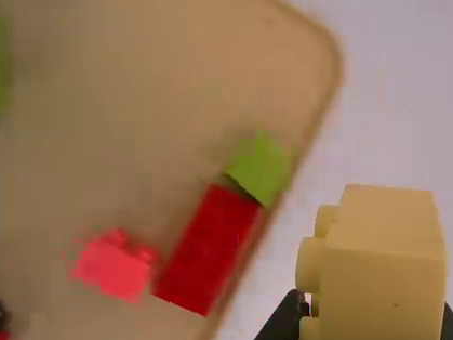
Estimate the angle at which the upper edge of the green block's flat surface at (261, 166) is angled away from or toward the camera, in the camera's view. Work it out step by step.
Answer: Normal (right, down, forward): x=0.02, y=-0.10, z=-1.00
Result: 6 degrees away
